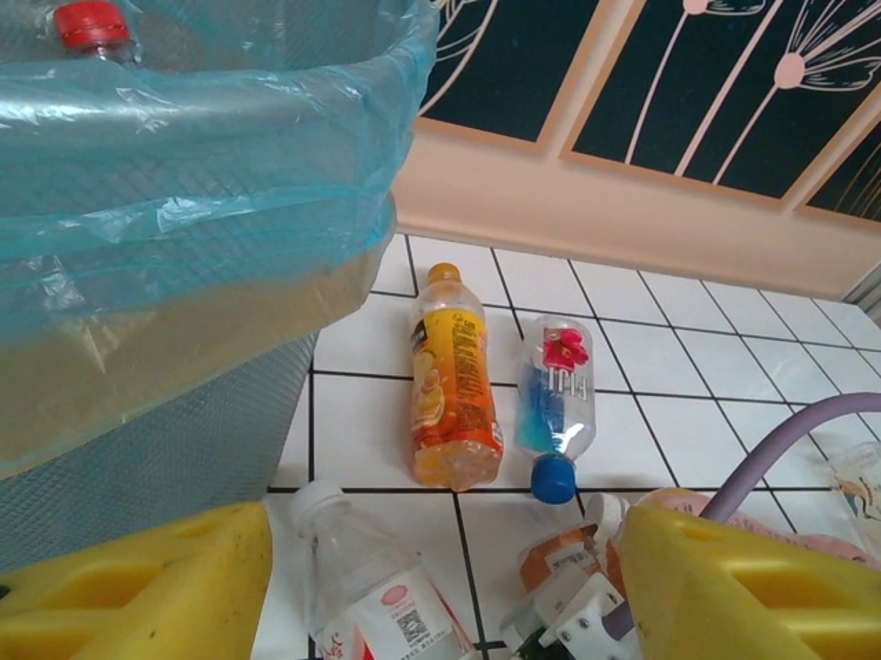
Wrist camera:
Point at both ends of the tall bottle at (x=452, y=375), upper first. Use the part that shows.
(x=448, y=263) and (x=457, y=491)
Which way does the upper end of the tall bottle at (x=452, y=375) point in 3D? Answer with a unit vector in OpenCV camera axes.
x=-0.02, y=-0.73, z=0.69
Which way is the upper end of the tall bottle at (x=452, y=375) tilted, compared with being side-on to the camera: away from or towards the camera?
away from the camera
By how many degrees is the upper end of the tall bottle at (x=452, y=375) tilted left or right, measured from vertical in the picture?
left by 2°
